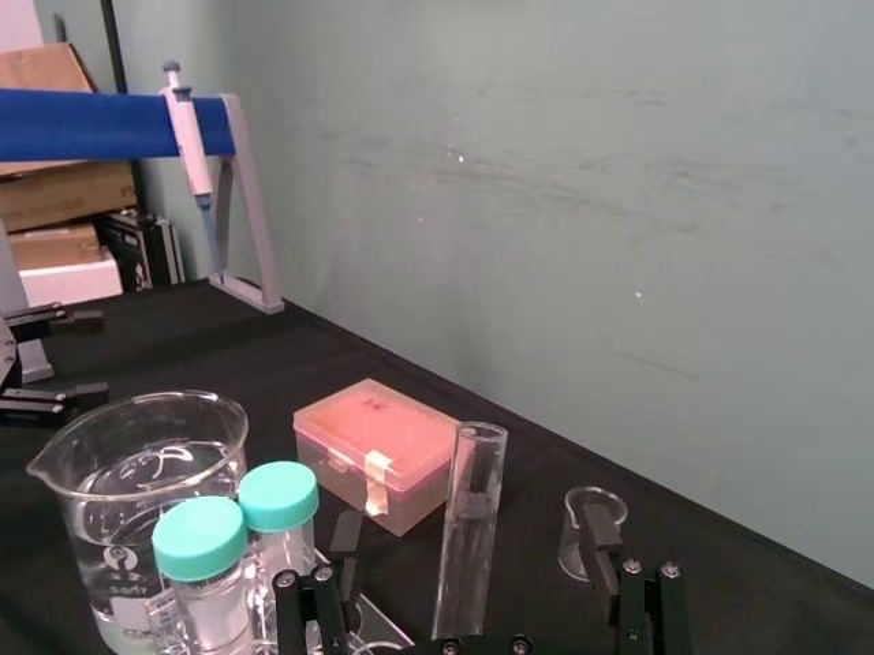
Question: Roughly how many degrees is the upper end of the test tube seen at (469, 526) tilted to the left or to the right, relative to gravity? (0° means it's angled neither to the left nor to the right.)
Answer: Right by 1°.

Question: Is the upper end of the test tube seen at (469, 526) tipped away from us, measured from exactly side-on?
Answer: Nope.

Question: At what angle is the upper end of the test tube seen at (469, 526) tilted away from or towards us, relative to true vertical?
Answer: Away by 9°.

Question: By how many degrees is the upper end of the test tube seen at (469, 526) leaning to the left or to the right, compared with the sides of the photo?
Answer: Right by 6°.

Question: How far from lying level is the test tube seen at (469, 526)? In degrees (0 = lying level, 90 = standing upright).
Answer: 81°.

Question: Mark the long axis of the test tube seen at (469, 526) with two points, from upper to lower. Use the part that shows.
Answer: (481, 422) and (456, 641)

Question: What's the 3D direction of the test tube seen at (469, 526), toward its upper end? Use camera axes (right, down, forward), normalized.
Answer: [0.08, -0.97, -0.24]

